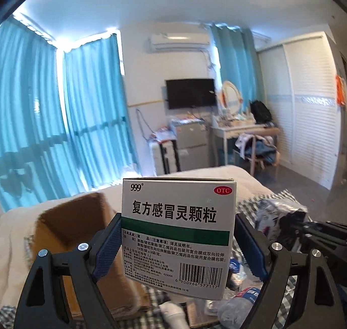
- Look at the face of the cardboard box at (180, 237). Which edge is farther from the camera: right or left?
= left
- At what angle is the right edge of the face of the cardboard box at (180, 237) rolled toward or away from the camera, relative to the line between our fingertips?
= 20 degrees toward
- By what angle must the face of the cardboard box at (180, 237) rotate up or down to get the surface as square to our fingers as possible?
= turn it 26 degrees down
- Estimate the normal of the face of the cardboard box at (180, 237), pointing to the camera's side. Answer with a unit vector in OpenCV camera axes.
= x=-0.37, y=-0.23, z=-0.90
